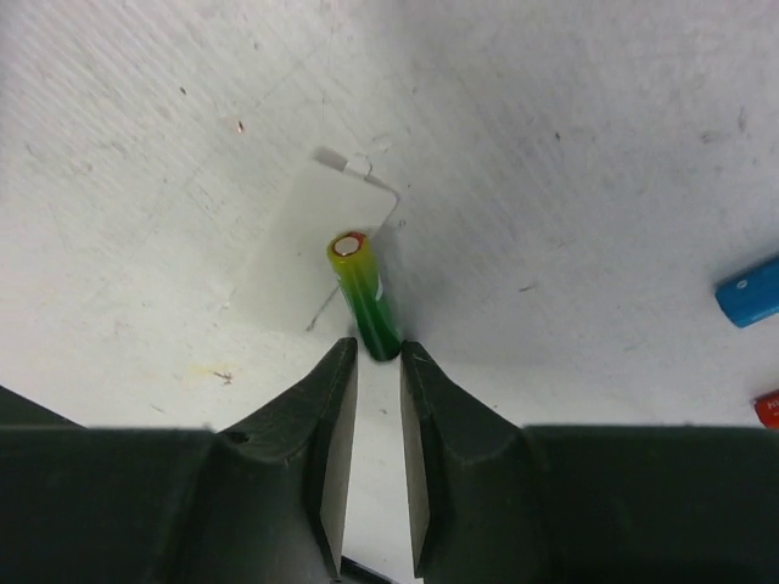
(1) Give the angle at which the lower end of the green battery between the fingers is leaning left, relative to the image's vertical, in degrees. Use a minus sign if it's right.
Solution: -20
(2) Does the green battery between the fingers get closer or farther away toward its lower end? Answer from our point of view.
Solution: farther away
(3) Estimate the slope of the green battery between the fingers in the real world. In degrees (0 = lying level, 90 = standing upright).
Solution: 2 degrees
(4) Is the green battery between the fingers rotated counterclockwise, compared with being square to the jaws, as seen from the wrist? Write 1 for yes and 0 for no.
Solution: 1
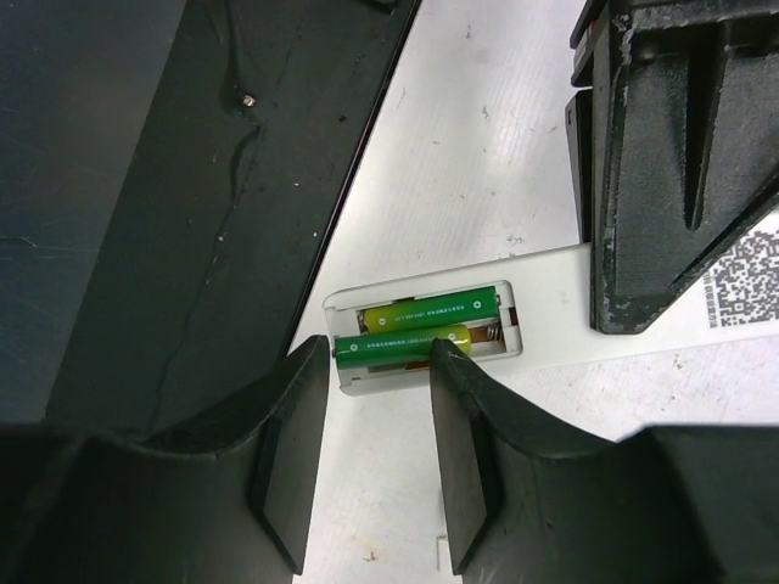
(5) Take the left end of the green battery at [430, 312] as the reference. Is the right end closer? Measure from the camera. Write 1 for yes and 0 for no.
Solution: 1
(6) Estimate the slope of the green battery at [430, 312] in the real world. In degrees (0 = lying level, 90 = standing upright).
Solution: 17 degrees
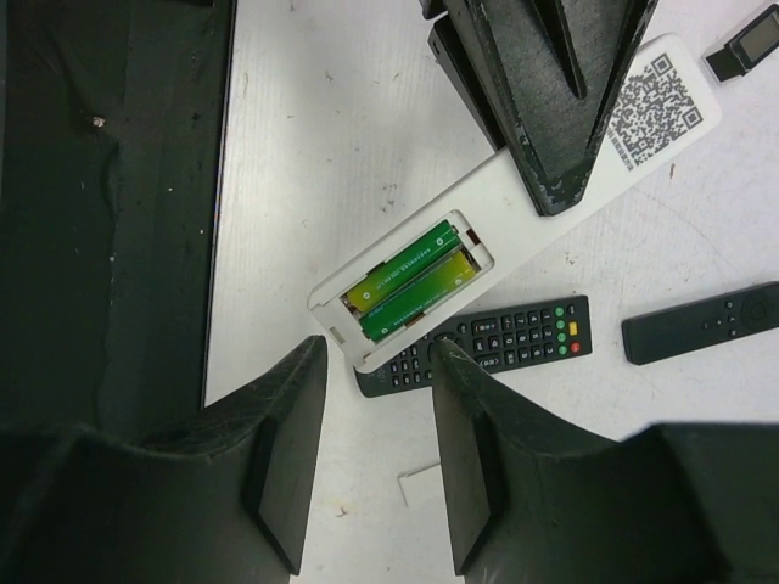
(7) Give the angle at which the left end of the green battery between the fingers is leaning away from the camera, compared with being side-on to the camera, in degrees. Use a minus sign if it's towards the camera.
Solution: 4
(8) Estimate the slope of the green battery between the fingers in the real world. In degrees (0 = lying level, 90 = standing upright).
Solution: 11 degrees
